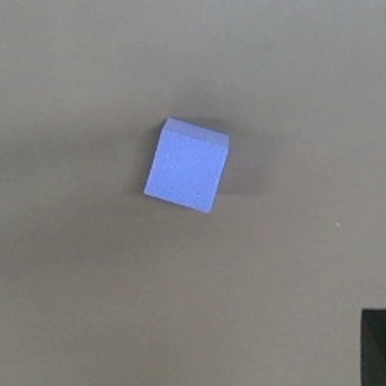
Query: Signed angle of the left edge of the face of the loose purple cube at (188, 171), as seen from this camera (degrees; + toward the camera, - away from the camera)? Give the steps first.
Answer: Normal (right, down, forward): (-0.10, 0.26, -0.96)
Result: -6
